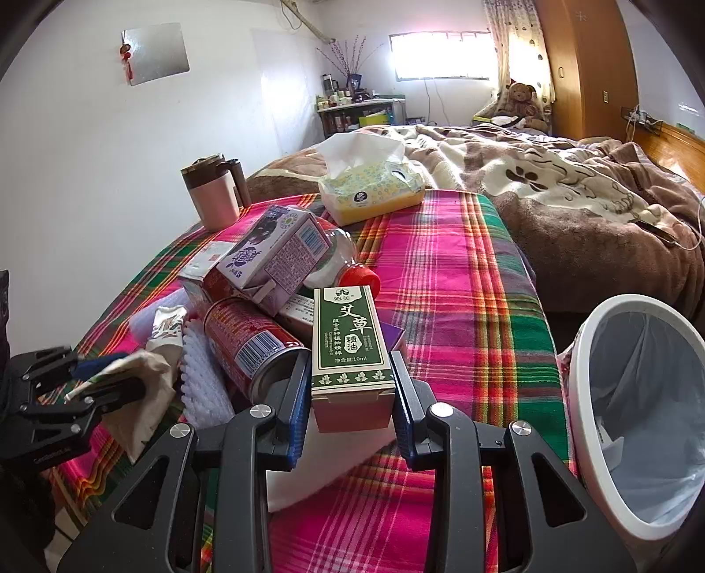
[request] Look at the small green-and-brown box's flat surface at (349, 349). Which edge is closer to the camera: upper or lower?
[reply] lower
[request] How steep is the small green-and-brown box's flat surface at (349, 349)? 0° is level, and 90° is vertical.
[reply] 8°
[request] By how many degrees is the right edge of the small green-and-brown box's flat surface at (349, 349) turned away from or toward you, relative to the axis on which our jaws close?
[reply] toward by 2°
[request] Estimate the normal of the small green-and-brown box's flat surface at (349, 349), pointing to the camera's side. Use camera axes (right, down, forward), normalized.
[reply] [-0.02, -0.80, -0.60]
